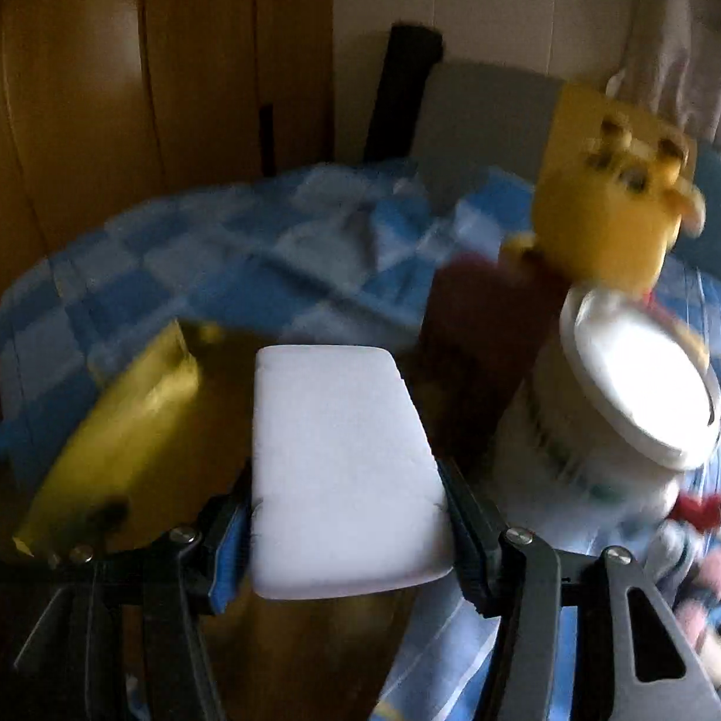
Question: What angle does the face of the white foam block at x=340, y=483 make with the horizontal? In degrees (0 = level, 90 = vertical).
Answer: 11°

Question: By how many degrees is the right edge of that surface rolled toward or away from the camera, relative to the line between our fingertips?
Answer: away from the camera by 8°

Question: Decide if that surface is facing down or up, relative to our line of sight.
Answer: up

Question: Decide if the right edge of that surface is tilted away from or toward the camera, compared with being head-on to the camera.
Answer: away from the camera

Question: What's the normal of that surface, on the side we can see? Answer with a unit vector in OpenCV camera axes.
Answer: [0.16, -0.77, -0.61]

